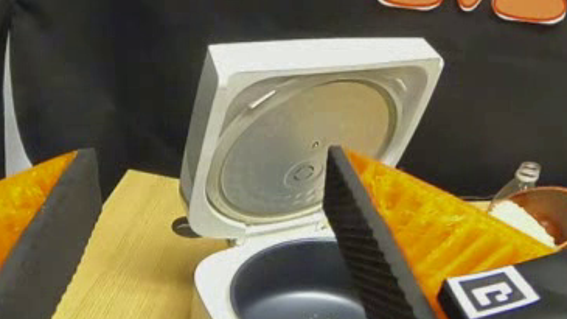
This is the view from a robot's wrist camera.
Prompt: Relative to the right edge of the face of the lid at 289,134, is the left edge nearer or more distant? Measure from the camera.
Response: nearer

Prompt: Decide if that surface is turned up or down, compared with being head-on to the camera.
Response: down

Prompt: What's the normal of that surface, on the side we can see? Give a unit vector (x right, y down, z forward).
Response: x=0.45, y=0.66, z=-0.61

